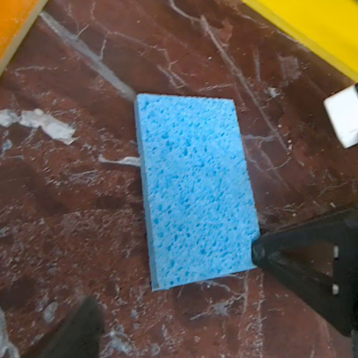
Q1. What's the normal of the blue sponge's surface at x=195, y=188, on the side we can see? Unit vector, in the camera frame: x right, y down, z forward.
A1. (0.31, -0.30, -0.90)

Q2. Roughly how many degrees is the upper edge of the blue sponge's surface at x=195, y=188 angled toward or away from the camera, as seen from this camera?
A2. 17° away

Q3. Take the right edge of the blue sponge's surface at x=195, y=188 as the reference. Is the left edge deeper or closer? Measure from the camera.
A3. Closer

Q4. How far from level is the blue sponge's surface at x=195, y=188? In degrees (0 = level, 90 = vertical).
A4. 1°

